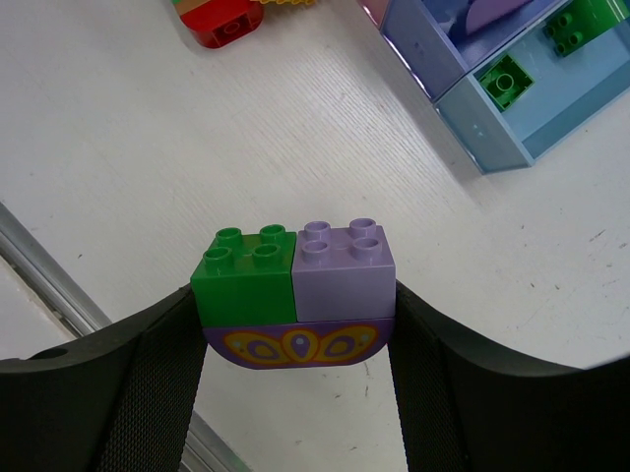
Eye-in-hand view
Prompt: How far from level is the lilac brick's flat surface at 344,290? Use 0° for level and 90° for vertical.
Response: 17°

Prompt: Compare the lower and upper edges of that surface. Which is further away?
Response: Lower

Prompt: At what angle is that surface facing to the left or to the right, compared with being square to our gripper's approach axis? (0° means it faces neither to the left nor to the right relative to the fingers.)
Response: Left by 1°

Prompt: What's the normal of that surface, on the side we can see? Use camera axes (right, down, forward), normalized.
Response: (-0.01, 0.36, -0.93)

